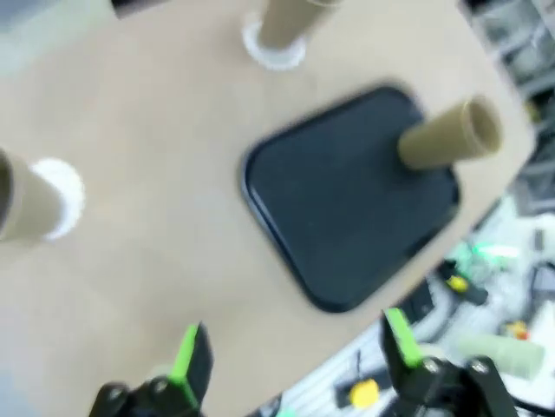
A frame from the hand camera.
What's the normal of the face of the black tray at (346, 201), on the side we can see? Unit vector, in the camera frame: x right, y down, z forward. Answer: (0.29, -0.09, -0.95)
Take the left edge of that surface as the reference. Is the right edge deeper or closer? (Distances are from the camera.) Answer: Deeper.
